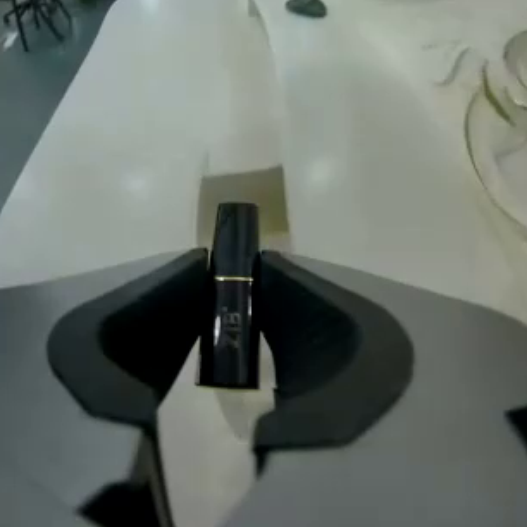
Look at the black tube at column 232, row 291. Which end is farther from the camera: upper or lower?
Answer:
the upper end
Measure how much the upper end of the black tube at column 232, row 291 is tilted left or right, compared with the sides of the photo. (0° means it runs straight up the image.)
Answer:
right by 5°
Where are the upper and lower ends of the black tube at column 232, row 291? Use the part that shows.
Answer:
column 239, row 203 and column 223, row 387
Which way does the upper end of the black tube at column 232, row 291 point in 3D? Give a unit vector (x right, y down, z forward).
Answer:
[0.03, -0.96, 0.28]
